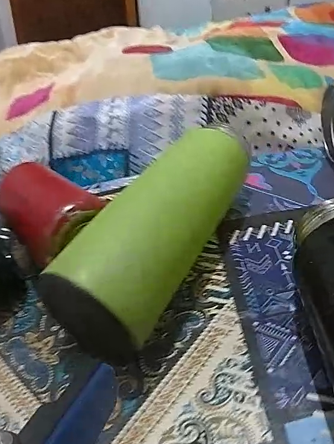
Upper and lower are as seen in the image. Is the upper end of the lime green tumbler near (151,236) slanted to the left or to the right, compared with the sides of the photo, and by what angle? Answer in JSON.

{"direction": "right", "degrees": 39}

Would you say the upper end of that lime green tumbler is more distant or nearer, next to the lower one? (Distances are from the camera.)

More distant

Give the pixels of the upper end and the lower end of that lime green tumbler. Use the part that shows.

(237,135) and (72,341)

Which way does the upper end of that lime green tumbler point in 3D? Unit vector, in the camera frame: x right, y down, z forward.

(0.48, -0.59, 0.64)

